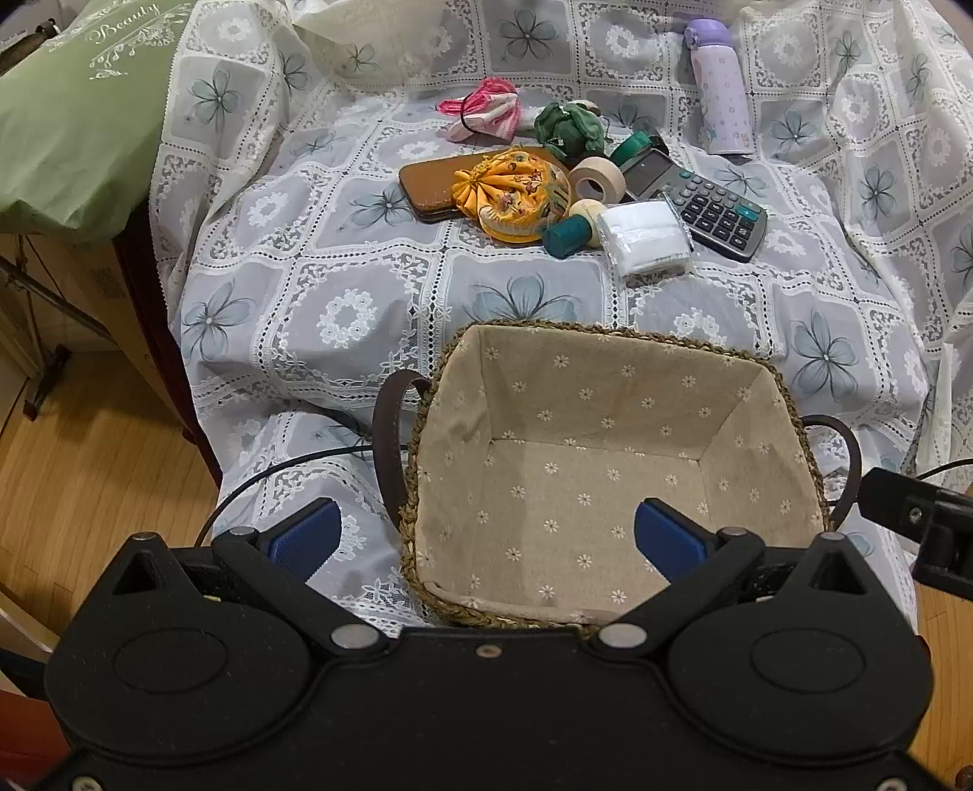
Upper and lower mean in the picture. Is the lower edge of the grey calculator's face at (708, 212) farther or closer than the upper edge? closer
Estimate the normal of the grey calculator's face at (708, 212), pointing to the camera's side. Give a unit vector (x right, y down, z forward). [0.01, -0.53, -0.85]
